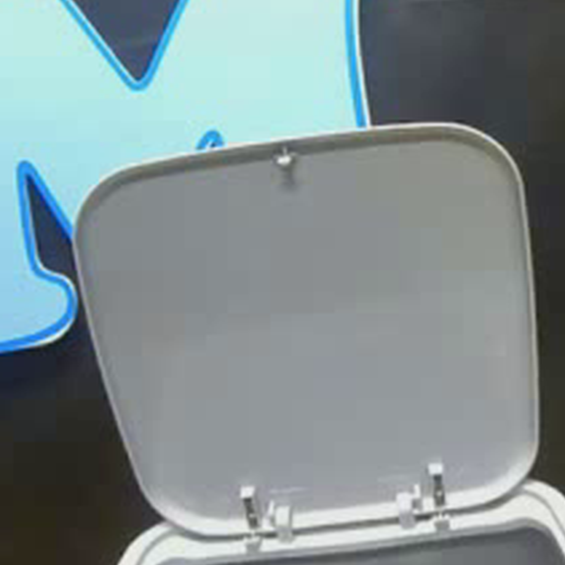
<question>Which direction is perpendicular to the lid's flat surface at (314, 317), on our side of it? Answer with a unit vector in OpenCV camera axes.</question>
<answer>x=-0.10, y=0.26, z=-0.96</answer>
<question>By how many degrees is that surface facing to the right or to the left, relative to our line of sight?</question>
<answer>4° to the left</answer>
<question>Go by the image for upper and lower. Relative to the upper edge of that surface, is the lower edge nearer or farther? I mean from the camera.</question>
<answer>farther</answer>
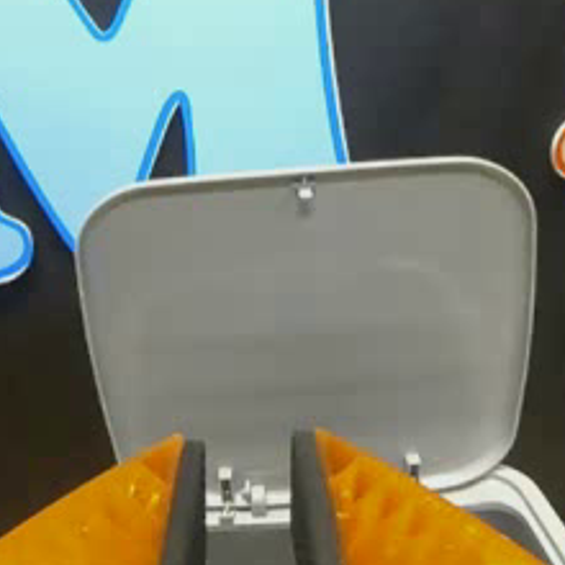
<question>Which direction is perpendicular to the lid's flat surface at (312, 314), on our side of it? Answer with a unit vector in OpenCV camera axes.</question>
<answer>x=0.00, y=0.45, z=-0.89</answer>
